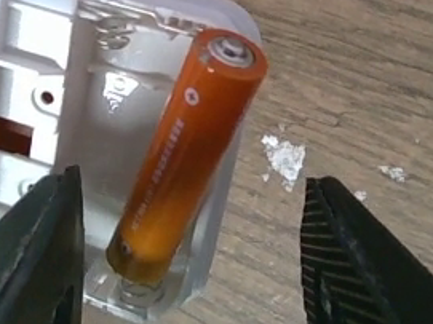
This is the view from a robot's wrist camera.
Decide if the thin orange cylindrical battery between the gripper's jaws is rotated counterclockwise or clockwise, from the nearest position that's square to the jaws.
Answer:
clockwise
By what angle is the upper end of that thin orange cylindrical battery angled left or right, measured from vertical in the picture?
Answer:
23° right
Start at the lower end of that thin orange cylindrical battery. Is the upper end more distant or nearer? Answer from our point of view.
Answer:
nearer
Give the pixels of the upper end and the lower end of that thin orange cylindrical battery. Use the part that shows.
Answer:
(235,33) and (130,282)
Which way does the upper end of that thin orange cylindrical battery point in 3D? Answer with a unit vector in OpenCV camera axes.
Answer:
(0.37, -0.81, -0.47)
